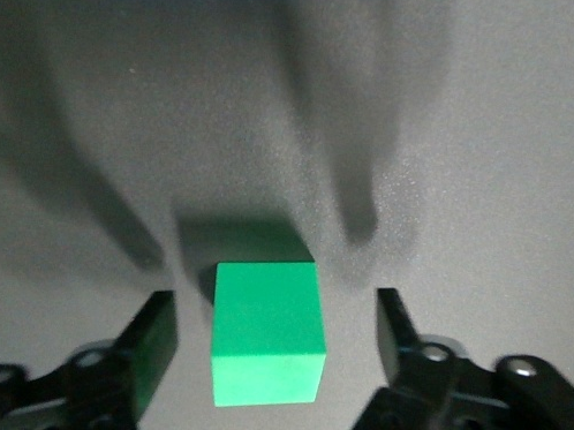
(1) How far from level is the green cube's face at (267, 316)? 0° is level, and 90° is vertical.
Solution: 85 degrees
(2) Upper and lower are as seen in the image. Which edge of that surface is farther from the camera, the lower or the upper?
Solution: upper
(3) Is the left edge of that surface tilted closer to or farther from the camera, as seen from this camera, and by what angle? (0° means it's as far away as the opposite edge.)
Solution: 2 degrees closer
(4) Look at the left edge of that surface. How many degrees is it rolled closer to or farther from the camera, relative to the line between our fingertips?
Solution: 7 degrees closer
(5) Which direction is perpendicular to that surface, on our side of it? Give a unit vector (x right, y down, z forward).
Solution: (0.07, -0.62, -0.78)
